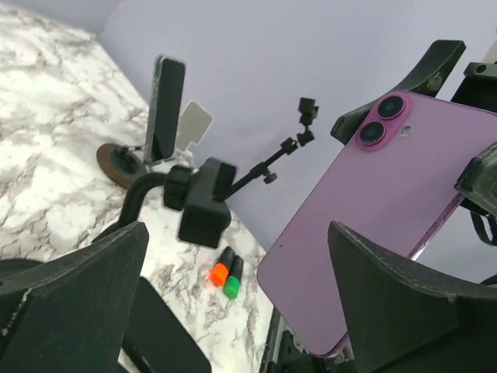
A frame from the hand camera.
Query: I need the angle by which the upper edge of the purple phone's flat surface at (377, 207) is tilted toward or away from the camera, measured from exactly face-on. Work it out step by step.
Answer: Normal (right, down, forward): [-0.67, -0.36, -0.65]
Result: Away by 19 deg
